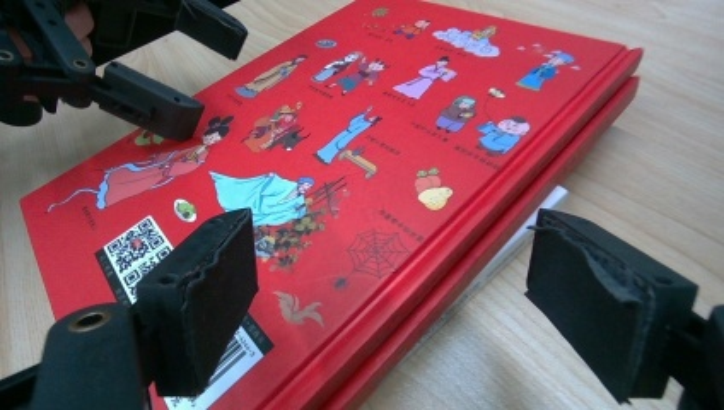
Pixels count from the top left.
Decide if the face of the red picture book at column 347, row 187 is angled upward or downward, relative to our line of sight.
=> upward
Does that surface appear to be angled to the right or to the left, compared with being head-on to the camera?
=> to the left
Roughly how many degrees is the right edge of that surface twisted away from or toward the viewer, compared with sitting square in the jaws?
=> toward the viewer by 11 degrees
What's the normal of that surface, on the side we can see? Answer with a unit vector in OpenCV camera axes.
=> (-0.19, -0.61, -0.77)
